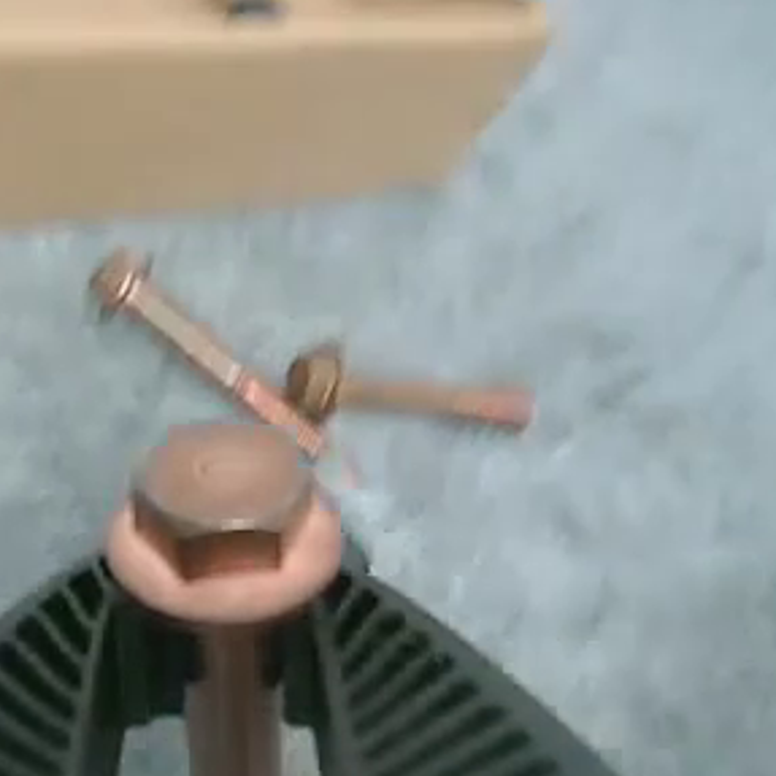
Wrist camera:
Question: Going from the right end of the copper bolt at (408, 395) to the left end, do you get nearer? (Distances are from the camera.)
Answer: Yes

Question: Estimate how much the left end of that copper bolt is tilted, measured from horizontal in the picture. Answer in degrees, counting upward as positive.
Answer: 8

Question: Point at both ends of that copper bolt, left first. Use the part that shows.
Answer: (286, 379) and (531, 412)

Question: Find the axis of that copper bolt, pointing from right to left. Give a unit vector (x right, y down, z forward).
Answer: [-0.84, -0.12, -0.53]

